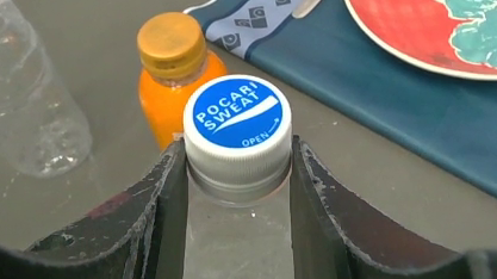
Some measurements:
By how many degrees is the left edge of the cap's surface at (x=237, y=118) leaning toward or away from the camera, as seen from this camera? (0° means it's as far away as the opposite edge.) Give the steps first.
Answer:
Normal (right, down, forward): (-0.03, -0.54, -0.84)
Result: 3° away
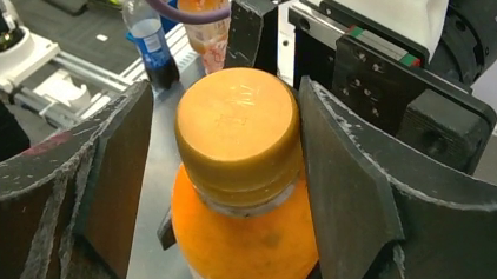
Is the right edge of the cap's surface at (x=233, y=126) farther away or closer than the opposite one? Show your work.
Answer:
Normal (right, down, forward): (-0.13, -0.59, -0.80)
Result: closer
